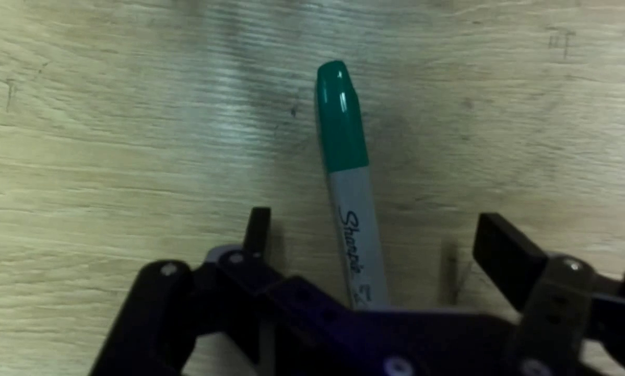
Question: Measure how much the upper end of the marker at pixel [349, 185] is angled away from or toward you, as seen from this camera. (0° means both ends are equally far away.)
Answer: Toward by 2 deg

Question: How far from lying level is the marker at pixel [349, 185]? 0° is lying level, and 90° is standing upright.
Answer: 1 deg

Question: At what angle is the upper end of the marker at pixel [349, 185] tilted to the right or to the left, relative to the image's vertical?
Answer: Left by 9 deg

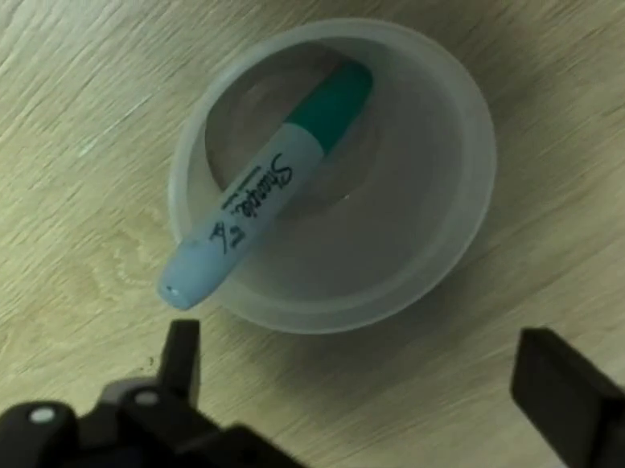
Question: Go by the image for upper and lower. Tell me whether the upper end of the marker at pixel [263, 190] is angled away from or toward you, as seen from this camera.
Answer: Away

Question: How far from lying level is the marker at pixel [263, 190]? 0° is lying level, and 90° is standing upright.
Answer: 35 deg

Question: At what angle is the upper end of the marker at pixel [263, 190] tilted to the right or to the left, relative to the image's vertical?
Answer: Right by 38 deg

